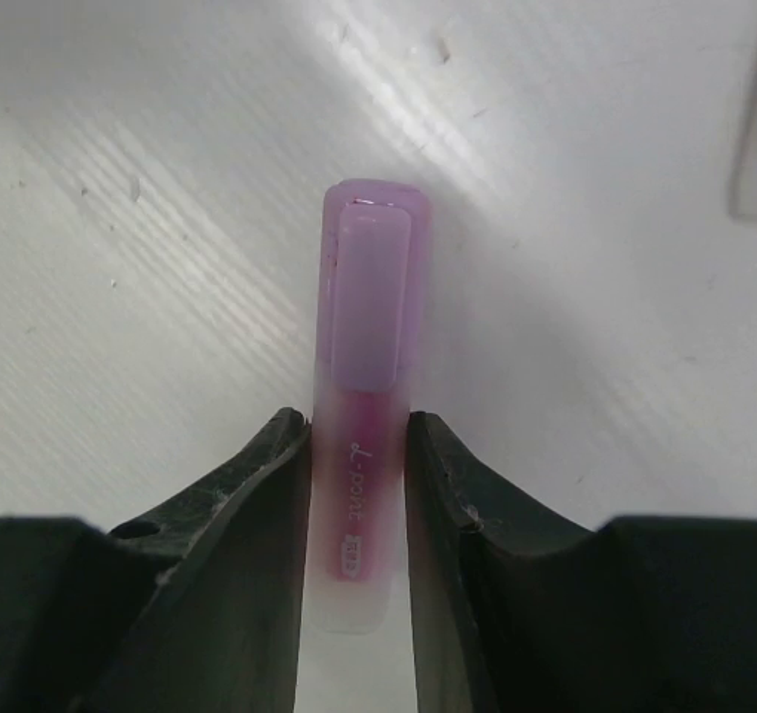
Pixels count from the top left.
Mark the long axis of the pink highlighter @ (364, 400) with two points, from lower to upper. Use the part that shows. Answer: (343, 631) and (384, 181)
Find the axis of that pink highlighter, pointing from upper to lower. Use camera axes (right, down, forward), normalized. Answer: x=-0.09, y=0.94, z=0.34
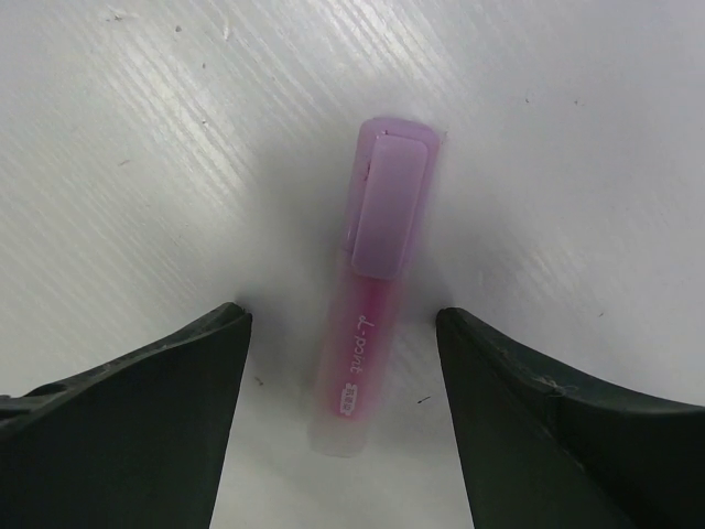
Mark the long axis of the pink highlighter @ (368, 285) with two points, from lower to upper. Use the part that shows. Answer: (333, 455) and (402, 120)
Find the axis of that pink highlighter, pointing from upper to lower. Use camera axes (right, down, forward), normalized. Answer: x=-0.17, y=0.90, z=0.40
